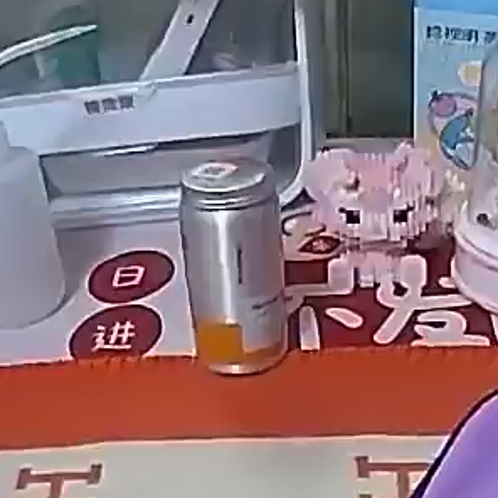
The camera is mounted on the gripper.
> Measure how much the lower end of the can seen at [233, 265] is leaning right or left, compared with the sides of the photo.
right by 6°
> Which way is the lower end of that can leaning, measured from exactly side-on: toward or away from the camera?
away
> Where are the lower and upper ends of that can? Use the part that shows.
[245, 374] and [223, 156]
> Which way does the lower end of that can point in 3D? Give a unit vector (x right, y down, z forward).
(0.09, 0.92, 0.39)
